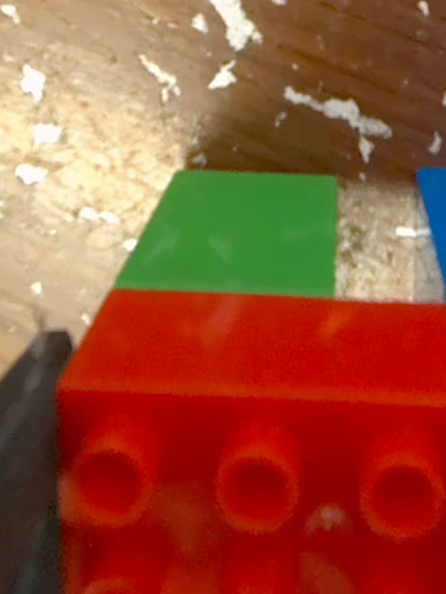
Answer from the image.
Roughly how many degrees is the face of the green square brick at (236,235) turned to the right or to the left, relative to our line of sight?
To the right by 1°

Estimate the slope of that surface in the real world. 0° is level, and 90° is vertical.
89°

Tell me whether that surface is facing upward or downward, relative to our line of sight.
Upward

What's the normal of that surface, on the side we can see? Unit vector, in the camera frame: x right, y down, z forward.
(0.00, -0.83, -0.55)

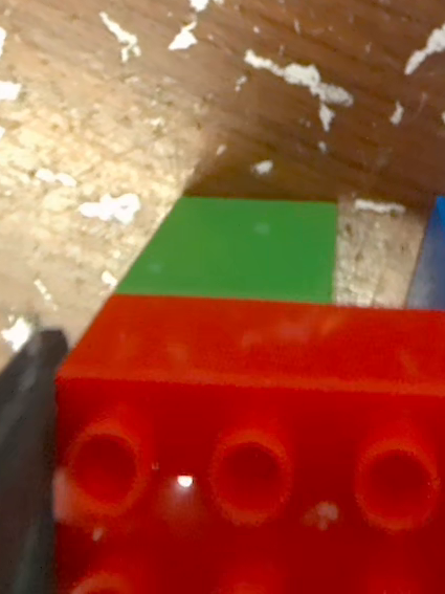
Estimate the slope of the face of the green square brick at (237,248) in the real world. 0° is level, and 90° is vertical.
85°

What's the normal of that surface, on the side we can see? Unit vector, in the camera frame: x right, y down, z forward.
(0.06, -0.89, -0.44)

